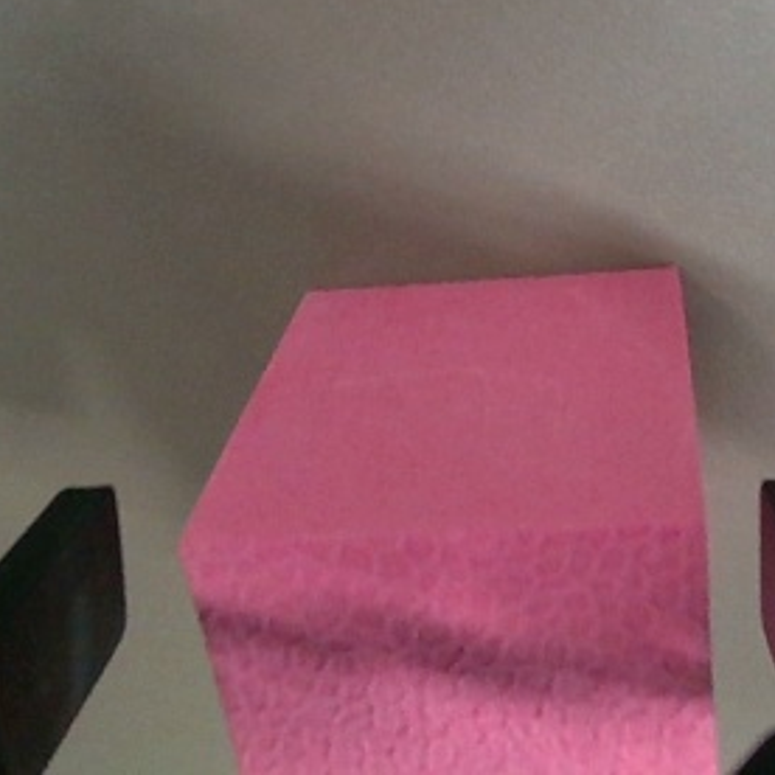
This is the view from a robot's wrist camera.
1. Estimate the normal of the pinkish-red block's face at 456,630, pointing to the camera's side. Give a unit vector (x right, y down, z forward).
x=-0.16, y=0.53, z=-0.83
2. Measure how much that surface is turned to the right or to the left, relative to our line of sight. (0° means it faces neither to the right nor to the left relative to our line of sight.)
8° left
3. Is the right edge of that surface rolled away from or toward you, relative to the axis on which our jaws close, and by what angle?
4° toward
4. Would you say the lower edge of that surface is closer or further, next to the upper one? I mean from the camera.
further
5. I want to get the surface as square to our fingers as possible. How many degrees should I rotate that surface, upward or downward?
turn it 11° up
